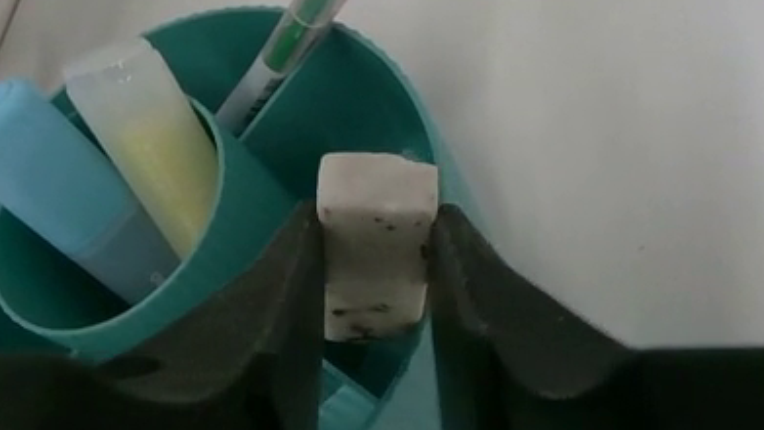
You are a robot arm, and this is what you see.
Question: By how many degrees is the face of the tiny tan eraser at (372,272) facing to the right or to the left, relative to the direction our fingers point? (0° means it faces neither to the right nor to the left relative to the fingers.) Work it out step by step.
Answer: Normal (right, down, forward): x=0.01, y=0.70, z=-0.71
Fingers: x=0.00, y=-0.83, z=0.55
Result: right by 1 degree

